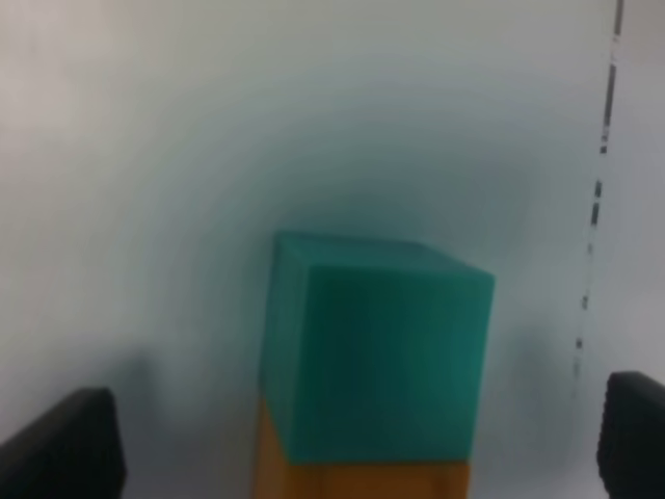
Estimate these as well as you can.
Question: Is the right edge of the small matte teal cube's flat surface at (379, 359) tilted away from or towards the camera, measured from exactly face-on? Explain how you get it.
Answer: Normal (right, down, forward): (0.29, 0.15, -0.95)
Result: Away

